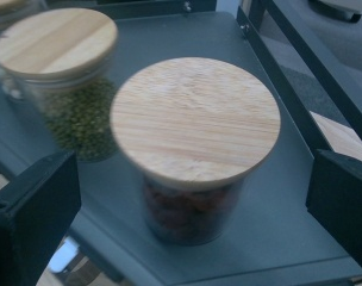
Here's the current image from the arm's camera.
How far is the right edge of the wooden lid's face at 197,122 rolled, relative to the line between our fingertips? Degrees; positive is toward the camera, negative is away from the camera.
2
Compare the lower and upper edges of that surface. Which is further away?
The upper edge
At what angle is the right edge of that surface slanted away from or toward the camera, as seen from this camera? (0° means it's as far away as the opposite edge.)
Away from the camera by 4 degrees
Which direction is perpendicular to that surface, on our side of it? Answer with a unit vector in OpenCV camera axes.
x=0.01, y=-0.59, z=-0.81
